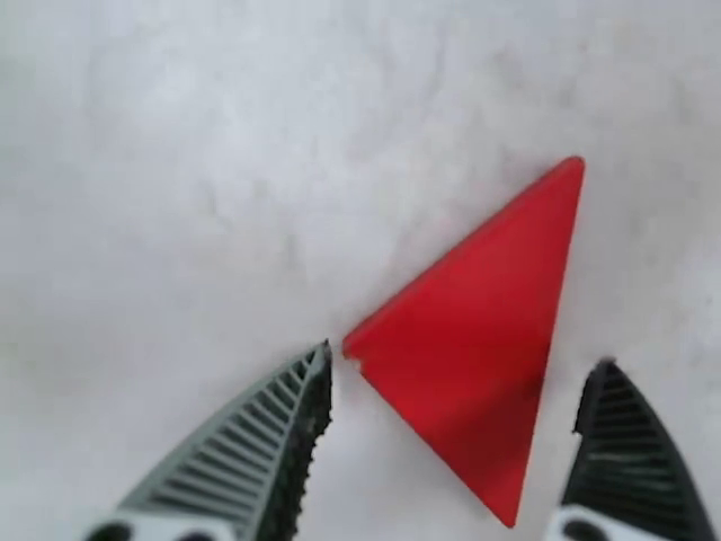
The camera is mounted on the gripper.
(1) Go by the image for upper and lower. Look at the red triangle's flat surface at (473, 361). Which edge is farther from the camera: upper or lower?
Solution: Lower.
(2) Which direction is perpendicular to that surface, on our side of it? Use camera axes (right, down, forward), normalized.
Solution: (0.06, 0.25, -0.97)
